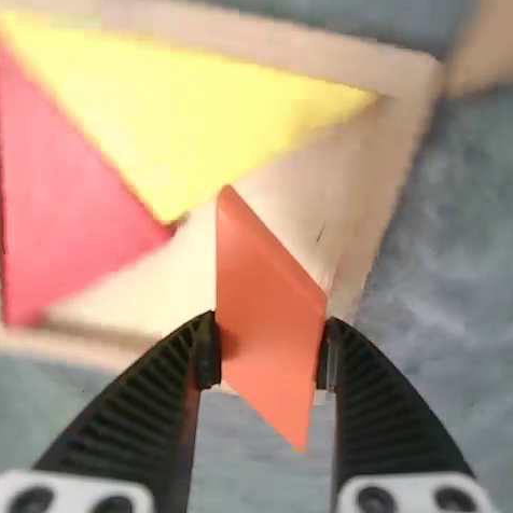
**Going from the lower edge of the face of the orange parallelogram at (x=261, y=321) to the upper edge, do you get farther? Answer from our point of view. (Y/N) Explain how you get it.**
Normal (right, down, forward): (-0.30, 0.51, -0.81)
Result: N

